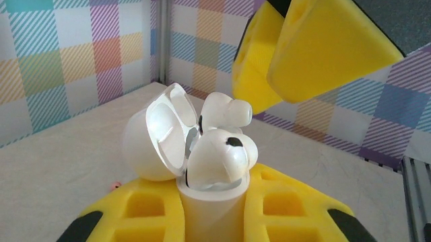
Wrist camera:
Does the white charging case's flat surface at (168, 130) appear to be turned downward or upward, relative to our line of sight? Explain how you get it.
Normal (right, down, forward): x=0.83, y=-0.36, z=-0.43
Result: up
